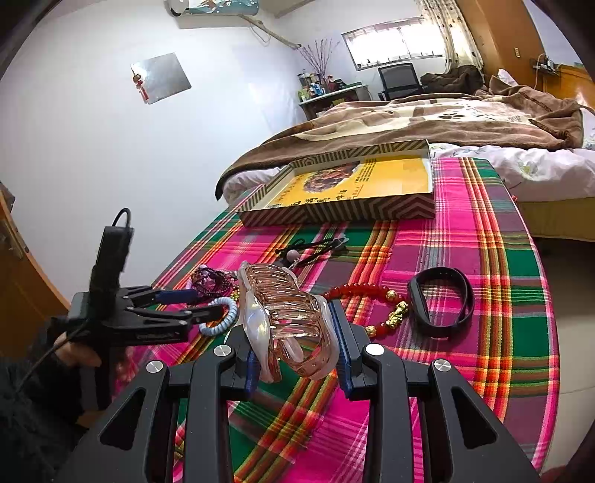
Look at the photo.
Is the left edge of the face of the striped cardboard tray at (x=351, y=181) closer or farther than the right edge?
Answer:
Farther.
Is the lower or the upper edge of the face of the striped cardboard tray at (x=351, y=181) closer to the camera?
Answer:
The lower edge.
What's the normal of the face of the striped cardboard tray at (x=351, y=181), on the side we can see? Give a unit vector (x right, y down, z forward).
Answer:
[-0.37, -0.78, -0.51]
